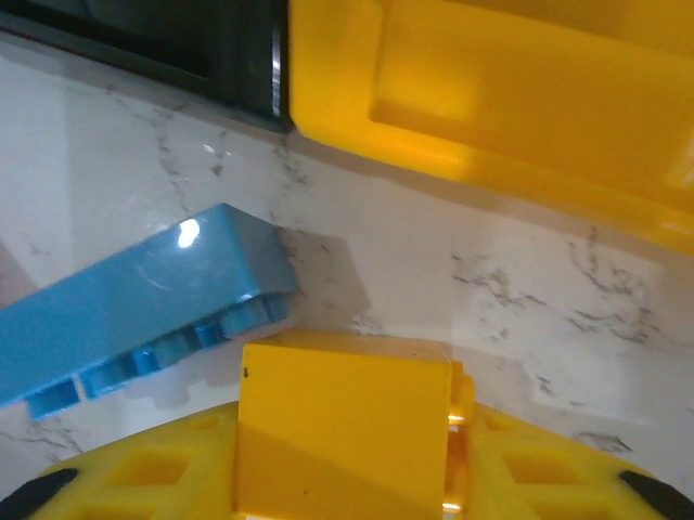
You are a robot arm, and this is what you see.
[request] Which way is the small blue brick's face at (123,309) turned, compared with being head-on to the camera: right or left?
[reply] left
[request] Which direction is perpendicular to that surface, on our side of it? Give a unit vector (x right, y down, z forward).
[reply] x=-0.17, y=-0.10, z=-0.98
